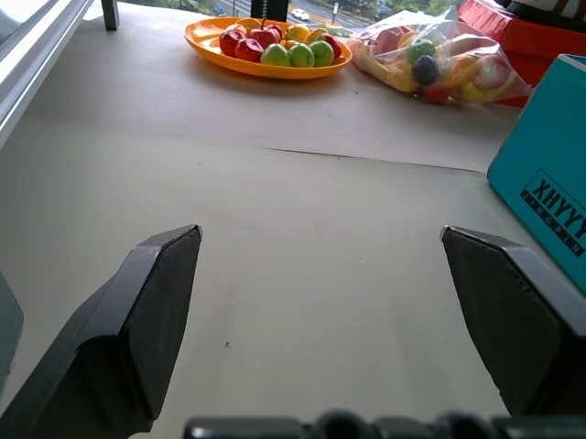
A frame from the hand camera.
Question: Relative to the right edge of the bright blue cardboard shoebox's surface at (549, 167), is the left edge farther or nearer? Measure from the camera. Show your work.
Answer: Normal (right, down, forward): (-0.96, -0.02, -0.27)
Result: Farther

